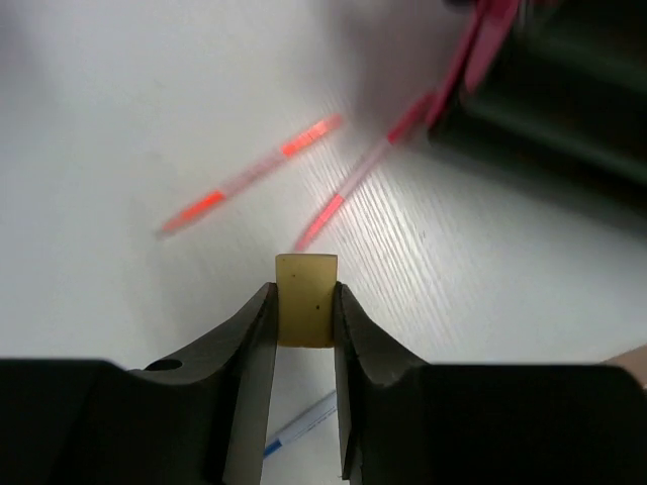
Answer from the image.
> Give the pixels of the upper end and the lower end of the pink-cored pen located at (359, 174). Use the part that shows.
(431, 91) and (294, 250)
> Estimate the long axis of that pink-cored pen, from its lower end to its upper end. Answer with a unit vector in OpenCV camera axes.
[0.65, -0.76, 0.05]
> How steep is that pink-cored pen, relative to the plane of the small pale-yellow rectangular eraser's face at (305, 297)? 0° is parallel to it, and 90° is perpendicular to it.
1 degree
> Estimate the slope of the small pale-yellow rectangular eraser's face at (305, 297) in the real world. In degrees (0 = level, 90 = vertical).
1 degree
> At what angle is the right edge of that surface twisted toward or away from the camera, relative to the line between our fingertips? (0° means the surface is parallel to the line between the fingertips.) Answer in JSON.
{"direction": "away", "degrees": 1}
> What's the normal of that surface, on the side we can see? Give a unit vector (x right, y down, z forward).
[0.01, -0.07, -1.00]
